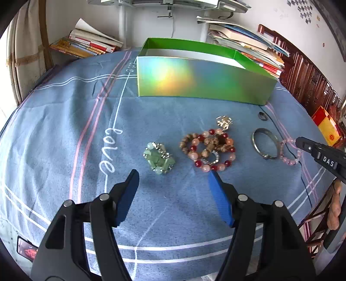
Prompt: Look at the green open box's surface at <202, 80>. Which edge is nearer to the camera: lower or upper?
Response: the upper edge

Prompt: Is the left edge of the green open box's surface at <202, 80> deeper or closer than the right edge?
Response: closer

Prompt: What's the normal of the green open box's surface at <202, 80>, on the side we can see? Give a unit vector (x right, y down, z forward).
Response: x=0.08, y=0.80, z=-0.59

